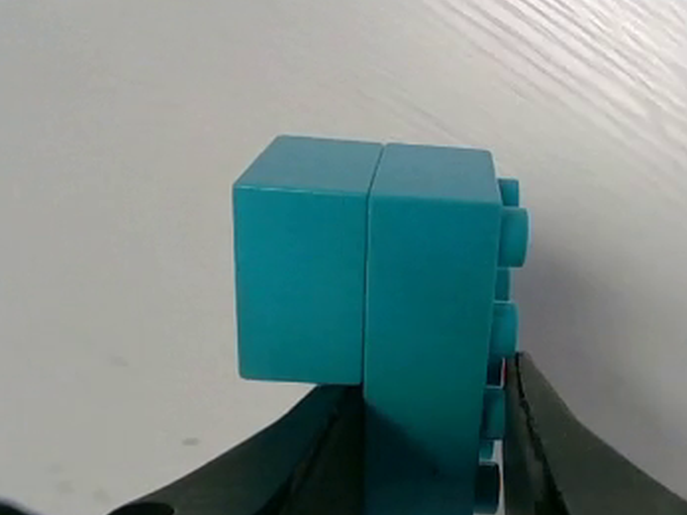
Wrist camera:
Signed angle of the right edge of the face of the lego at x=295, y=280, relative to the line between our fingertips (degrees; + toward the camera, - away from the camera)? -3
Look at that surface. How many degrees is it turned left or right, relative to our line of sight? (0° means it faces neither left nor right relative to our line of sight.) 10 deg left
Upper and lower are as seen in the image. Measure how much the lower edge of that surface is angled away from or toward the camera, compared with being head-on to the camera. 22 deg away from the camera
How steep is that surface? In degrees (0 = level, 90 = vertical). 18 deg
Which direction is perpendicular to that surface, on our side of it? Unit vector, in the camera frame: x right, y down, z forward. [-0.11, 0.35, -0.93]
